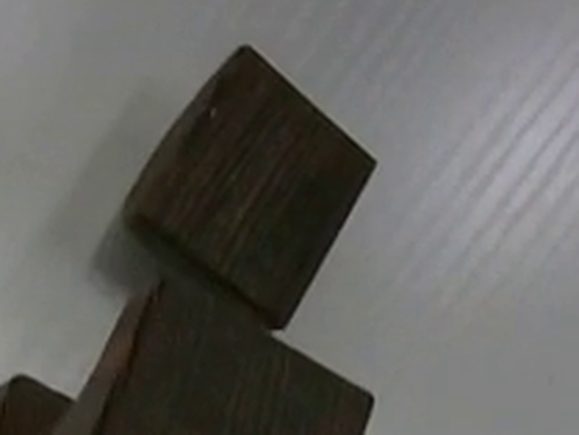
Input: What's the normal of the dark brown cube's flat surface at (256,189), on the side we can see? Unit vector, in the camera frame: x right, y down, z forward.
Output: x=0.52, y=-0.28, z=-0.81
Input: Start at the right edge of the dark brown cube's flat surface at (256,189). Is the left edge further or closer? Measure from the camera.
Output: closer
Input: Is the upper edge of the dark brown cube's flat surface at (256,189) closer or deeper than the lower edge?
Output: deeper
